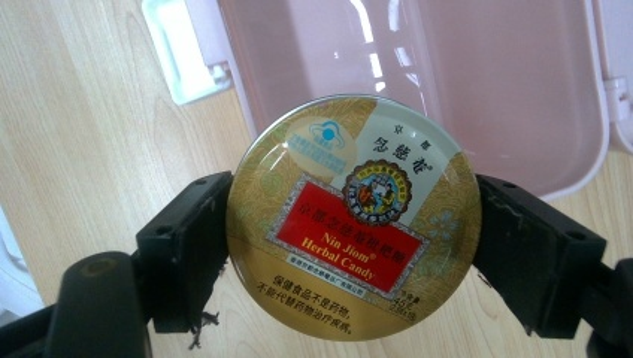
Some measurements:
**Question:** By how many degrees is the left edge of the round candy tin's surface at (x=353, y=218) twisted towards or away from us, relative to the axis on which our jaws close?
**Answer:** 0°

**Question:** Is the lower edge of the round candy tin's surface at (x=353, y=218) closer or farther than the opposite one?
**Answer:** farther

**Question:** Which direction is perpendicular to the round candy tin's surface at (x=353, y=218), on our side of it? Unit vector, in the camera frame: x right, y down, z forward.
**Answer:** x=0.00, y=0.18, z=-0.98

